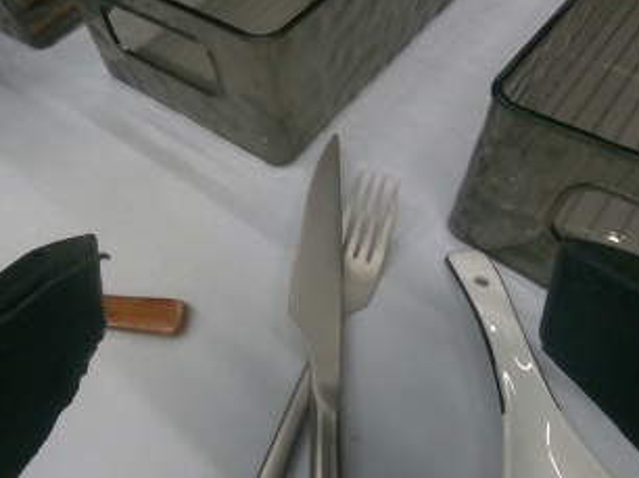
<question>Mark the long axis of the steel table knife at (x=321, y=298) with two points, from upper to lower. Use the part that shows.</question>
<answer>(x=319, y=137) and (x=322, y=477)</answer>
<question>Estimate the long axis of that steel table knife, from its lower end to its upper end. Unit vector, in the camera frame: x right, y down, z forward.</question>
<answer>x=-0.01, y=-0.88, z=0.48</answer>
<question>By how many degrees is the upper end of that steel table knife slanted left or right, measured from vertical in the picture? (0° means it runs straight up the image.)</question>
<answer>left by 1°</answer>
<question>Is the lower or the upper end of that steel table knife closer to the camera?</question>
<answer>lower</answer>
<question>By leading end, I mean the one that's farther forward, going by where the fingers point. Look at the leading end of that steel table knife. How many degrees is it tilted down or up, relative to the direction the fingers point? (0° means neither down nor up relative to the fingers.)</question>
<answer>up by 42°</answer>
